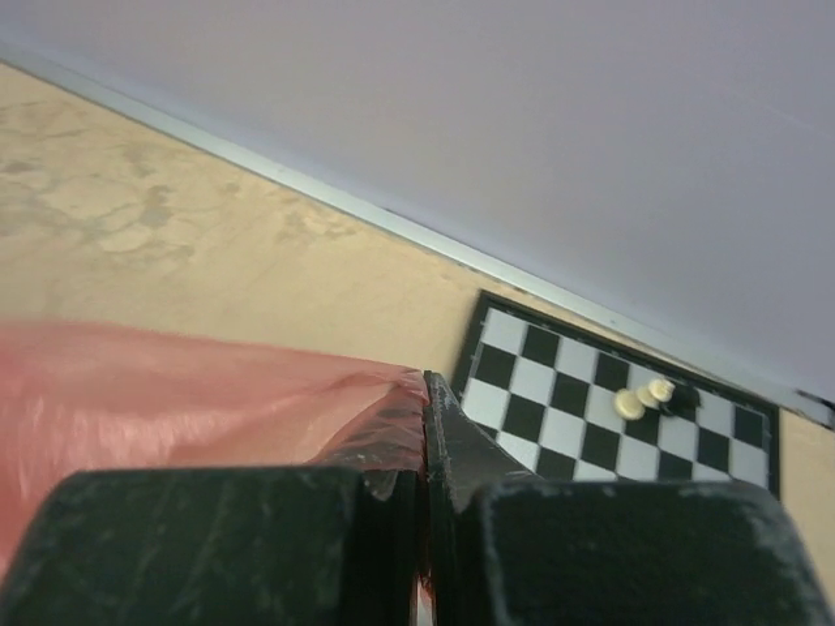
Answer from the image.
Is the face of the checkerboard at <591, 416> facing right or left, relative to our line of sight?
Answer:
right
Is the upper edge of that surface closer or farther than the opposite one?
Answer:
farther
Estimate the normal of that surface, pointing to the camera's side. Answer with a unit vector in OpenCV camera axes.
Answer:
[0.19, -0.42, -0.89]
